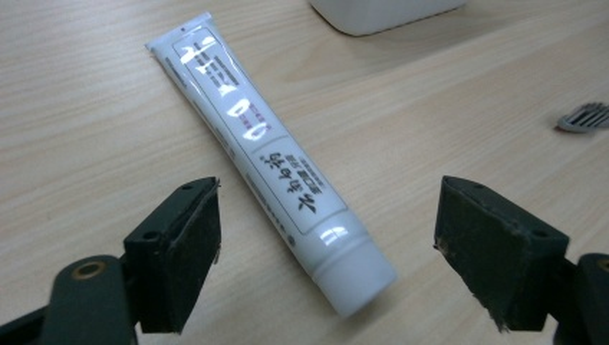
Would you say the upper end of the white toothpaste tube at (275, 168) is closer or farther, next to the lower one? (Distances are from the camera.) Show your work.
Ends: upper (174, 26); lower (370, 300)
Axis, lower to upper (right, down, forward): (-0.54, -0.70, 0.46)
Result: farther

